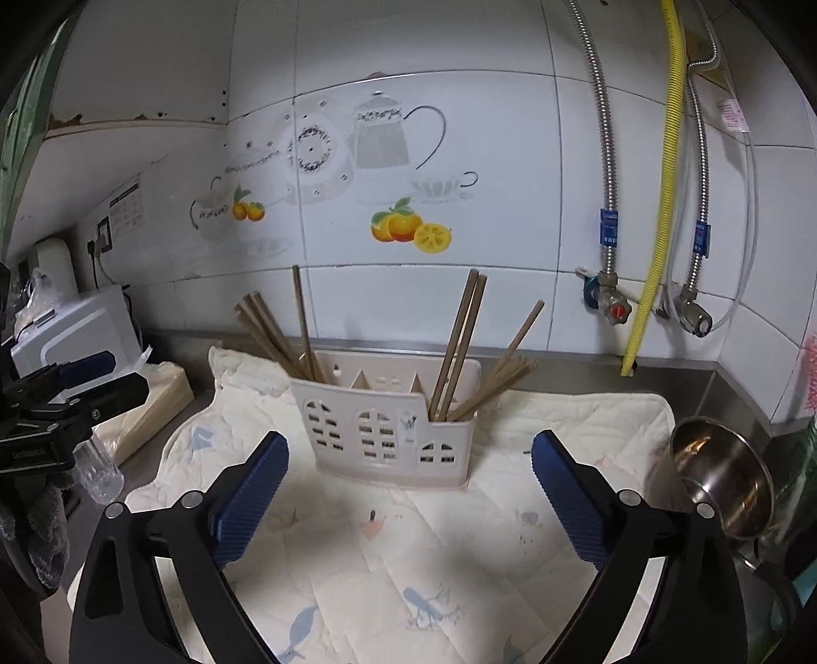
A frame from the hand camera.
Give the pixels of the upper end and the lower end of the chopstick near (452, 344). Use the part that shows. (474, 268) and (428, 420)
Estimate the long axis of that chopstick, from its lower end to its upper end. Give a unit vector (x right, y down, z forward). x=0.19, y=-0.87, z=-0.46
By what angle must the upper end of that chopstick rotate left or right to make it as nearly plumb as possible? turn it left by 14 deg
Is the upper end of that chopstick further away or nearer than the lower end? nearer
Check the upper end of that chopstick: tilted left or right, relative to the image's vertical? right
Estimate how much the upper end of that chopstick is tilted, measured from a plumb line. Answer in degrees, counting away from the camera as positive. -2
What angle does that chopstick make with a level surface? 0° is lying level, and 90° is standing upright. 76 deg
